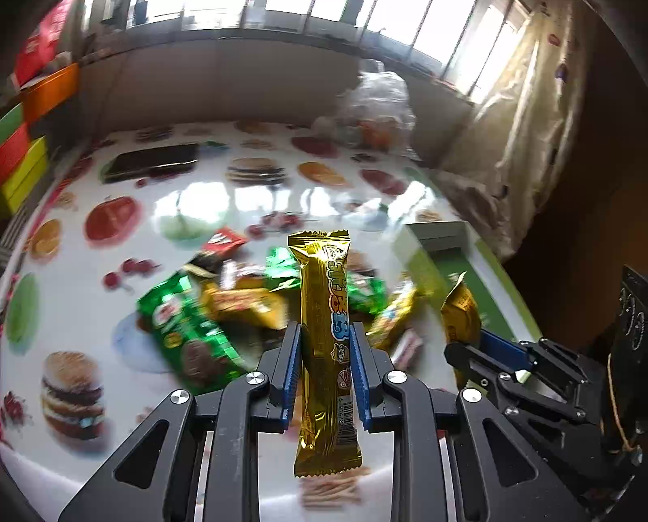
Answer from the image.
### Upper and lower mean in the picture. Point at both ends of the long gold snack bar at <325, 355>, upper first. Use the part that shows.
<319, 230> and <332, 478>

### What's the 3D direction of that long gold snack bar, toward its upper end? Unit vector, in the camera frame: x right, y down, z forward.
(-0.05, -0.92, 0.39)

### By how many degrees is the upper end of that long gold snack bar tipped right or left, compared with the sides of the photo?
3 degrees left

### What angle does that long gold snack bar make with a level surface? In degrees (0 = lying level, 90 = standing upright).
15 degrees

